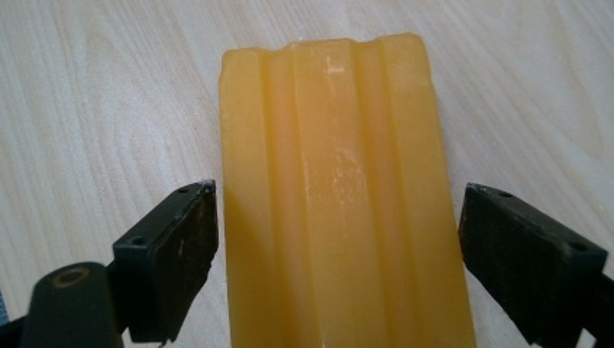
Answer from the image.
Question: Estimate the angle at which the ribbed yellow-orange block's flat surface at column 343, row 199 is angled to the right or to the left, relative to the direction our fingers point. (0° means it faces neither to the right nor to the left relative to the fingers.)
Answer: 0 deg

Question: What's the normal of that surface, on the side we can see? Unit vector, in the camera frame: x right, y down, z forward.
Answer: (0.01, -0.16, -0.99)

